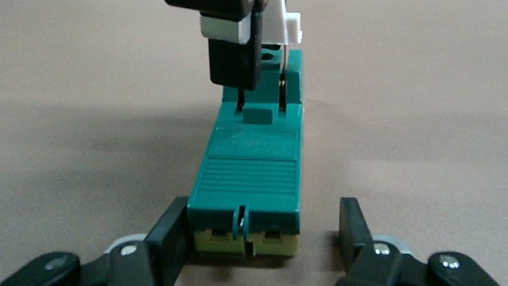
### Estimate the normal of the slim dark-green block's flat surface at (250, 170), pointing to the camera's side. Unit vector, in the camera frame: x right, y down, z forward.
(-0.06, -0.73, -0.68)

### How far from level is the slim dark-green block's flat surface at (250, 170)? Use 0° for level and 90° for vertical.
3 degrees

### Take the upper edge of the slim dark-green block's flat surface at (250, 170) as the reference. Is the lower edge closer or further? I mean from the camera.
closer

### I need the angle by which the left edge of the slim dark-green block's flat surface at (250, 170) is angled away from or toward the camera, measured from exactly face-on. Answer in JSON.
{"direction": "away", "degrees": 6}

